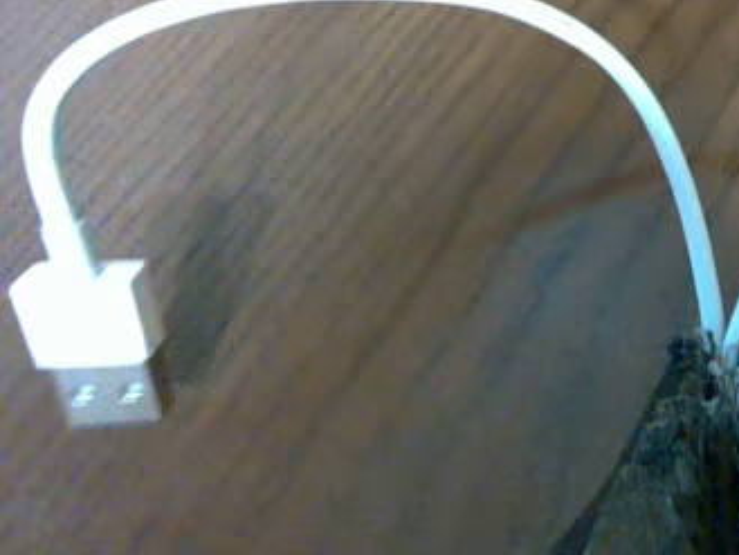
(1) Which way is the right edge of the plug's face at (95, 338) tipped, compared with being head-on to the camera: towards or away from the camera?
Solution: Towards the camera.
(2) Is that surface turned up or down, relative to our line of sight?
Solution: Down.
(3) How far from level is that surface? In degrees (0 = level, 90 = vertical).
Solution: 39 degrees.
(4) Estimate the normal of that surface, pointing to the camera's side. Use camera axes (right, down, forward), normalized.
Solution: (-0.25, 0.42, -0.88)
